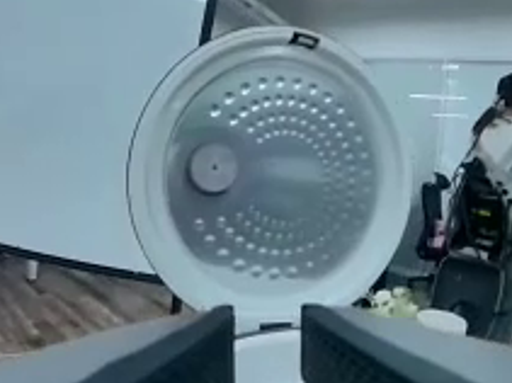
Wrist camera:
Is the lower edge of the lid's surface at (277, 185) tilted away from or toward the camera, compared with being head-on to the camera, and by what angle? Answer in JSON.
{"direction": "away", "degrees": 4}
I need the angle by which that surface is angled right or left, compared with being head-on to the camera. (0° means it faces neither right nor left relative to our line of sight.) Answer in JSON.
{"direction": "right", "degrees": 23}
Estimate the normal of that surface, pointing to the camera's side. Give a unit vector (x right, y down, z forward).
(0.33, 0.09, -0.94)
